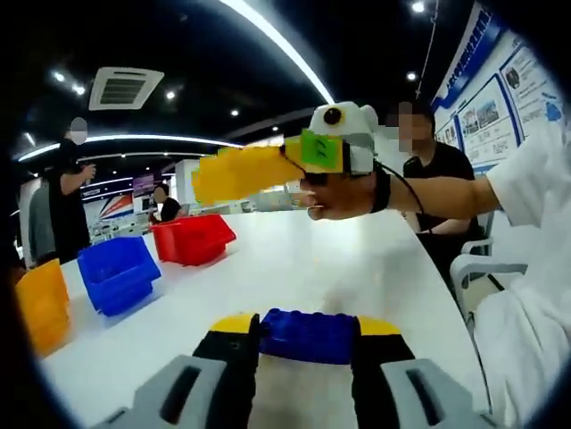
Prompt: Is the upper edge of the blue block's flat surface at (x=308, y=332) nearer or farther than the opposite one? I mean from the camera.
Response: Farther

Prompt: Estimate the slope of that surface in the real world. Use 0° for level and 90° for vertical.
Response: 7°

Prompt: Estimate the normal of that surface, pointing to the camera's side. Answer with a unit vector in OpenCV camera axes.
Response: [-0.11, -0.96, -0.25]

